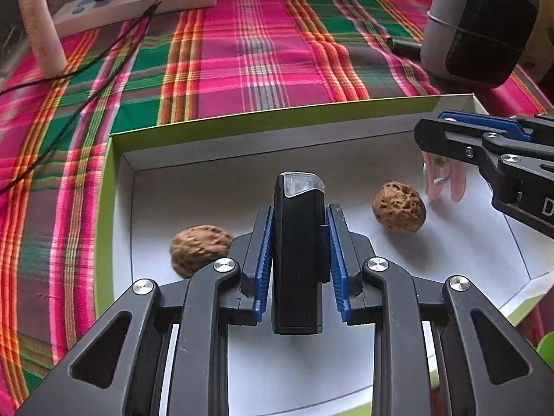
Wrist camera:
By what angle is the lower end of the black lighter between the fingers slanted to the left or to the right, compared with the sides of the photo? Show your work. Ends: lower (301,334); upper (298,172)
Result: 1° right
